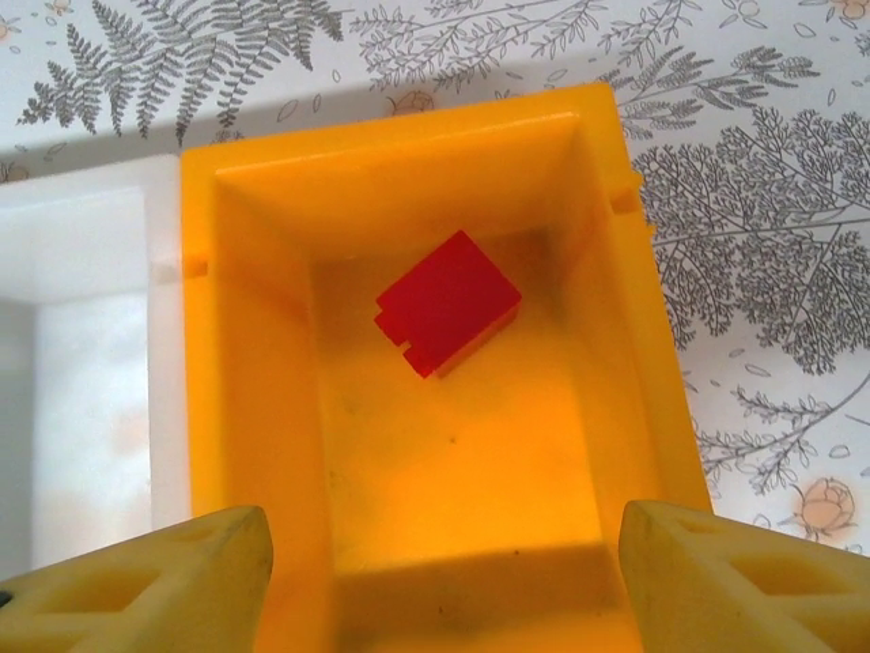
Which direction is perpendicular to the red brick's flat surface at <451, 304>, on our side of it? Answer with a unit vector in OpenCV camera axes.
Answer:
[-0.09, -0.16, -0.98]
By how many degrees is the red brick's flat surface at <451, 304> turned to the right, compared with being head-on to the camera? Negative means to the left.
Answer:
-4
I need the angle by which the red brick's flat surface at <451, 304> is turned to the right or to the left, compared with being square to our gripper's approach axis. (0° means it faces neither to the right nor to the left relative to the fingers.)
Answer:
6 degrees to the left
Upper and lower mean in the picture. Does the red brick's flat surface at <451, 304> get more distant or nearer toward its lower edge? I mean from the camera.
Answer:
nearer
